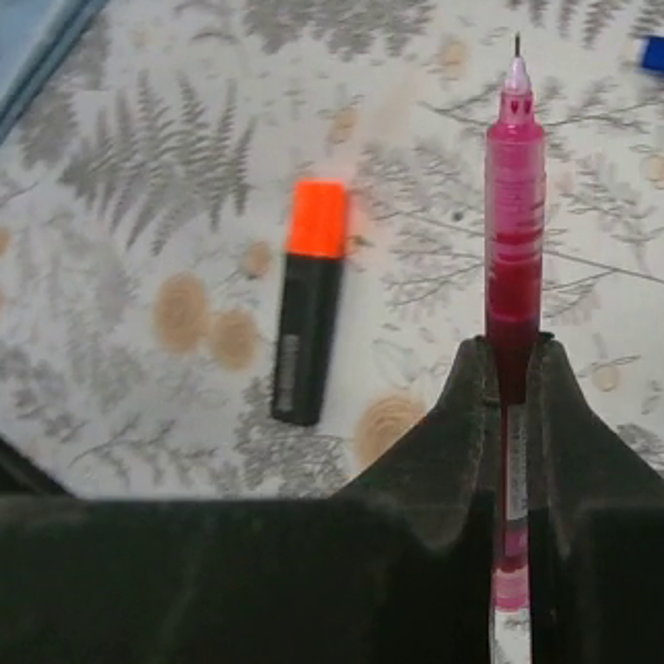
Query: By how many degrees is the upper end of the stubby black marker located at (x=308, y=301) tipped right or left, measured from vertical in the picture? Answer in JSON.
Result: {"direction": "right", "degrees": 7}
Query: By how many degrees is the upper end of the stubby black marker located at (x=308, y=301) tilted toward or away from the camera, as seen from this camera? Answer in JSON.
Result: {"direction": "toward", "degrees": 4}
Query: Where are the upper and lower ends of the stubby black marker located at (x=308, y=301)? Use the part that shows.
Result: (x=322, y=180) and (x=293, y=425)
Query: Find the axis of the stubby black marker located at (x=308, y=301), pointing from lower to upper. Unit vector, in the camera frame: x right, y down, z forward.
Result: x=0.10, y=-0.99, z=-0.09
